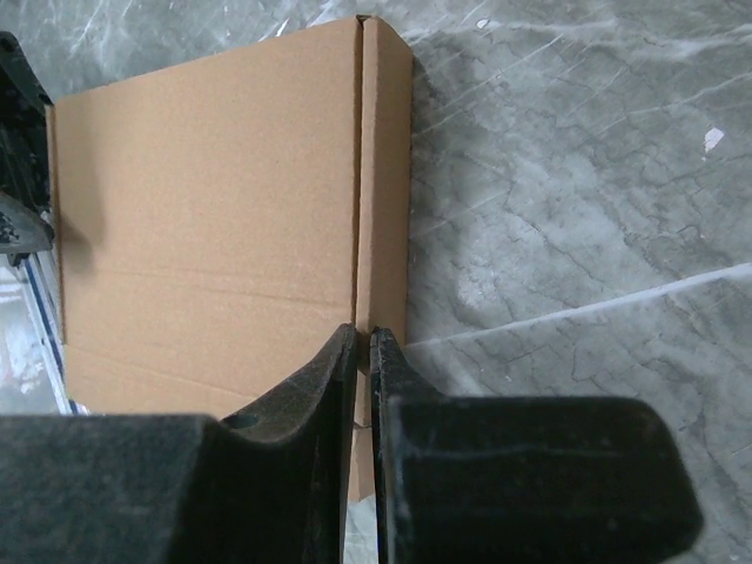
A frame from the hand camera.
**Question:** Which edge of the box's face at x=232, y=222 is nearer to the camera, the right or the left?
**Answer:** right

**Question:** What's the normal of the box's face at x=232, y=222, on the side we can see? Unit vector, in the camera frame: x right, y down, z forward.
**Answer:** [-0.53, 0.07, -0.84]

